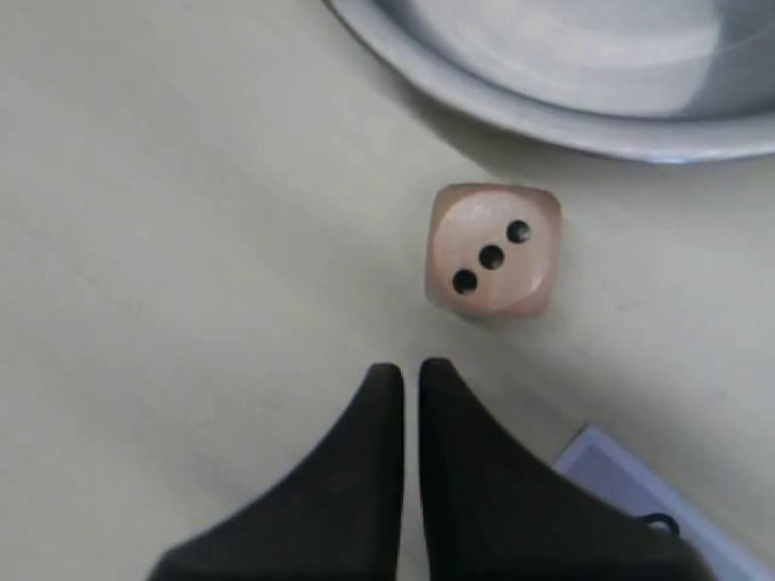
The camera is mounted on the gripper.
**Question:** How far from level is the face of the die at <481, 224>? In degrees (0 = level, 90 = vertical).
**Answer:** 1°

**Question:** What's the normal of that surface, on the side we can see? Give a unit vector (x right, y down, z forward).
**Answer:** [-0.20, 0.01, -0.98]

